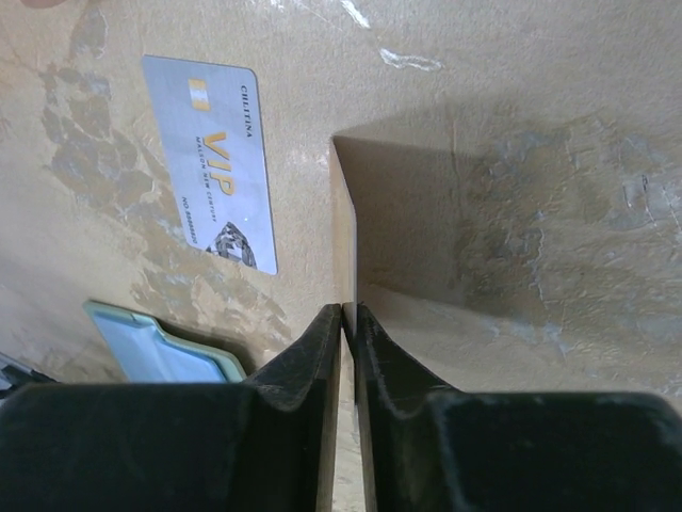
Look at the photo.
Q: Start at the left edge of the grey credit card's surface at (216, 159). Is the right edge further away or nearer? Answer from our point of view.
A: Nearer
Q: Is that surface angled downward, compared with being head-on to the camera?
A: Yep
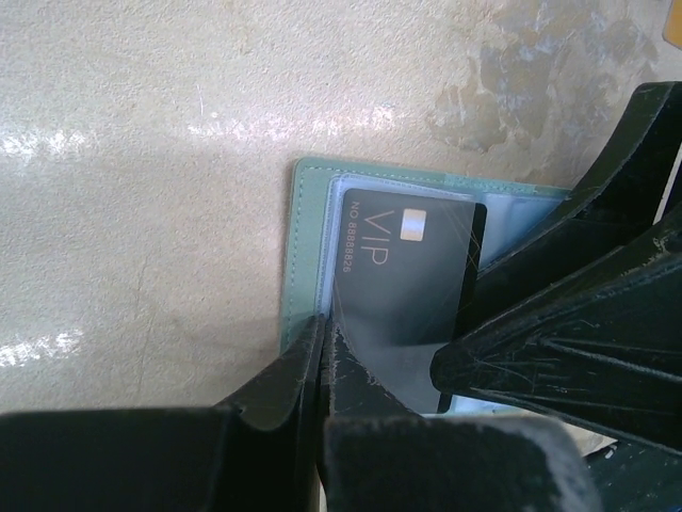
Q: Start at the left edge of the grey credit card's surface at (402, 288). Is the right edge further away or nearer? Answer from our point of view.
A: Further away
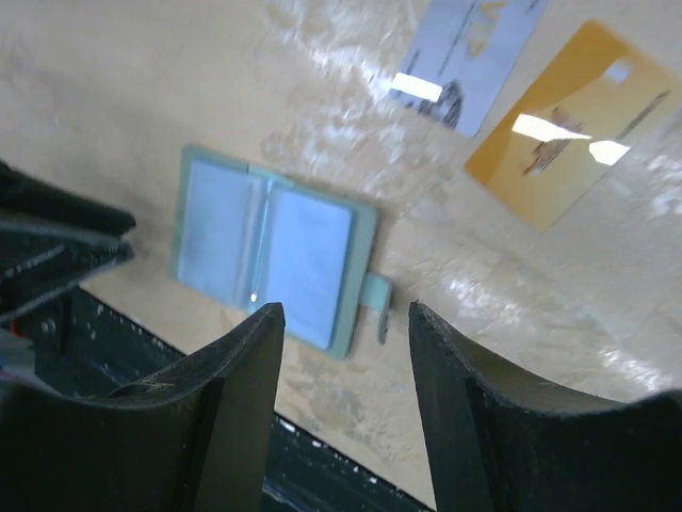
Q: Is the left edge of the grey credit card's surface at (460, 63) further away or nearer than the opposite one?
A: Further away
